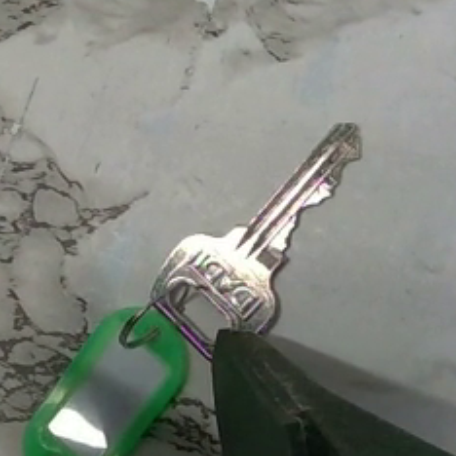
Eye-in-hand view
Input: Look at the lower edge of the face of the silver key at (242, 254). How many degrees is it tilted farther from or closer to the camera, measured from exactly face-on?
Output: closer by 4 deg
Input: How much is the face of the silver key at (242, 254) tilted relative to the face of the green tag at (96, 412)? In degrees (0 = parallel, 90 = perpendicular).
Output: 3 deg
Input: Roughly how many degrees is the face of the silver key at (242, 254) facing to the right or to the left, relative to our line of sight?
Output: left by 17 deg
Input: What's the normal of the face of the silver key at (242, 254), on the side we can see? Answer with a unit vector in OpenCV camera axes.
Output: x=-0.32, y=-0.09, z=-0.94
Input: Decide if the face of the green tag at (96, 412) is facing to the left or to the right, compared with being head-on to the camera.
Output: left
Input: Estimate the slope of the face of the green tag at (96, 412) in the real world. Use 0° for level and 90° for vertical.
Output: 3 deg
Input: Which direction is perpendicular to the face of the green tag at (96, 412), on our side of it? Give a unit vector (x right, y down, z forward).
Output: x=-0.30, y=-0.14, z=-0.95
